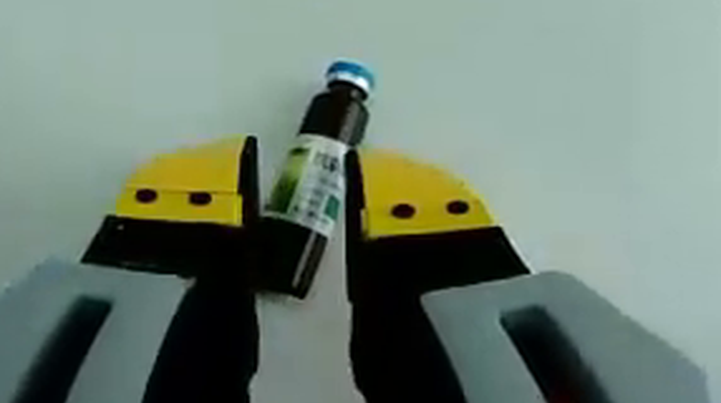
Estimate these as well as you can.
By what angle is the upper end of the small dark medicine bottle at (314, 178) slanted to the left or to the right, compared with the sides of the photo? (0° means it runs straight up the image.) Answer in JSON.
{"direction": "right", "degrees": 19}
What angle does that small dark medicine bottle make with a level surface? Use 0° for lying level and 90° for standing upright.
0°
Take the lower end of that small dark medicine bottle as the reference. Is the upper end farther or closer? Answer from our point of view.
Farther
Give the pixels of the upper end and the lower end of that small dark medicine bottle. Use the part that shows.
(353, 62) and (274, 291)
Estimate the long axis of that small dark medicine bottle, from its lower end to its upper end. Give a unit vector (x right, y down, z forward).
[0.25, -0.93, 0.26]
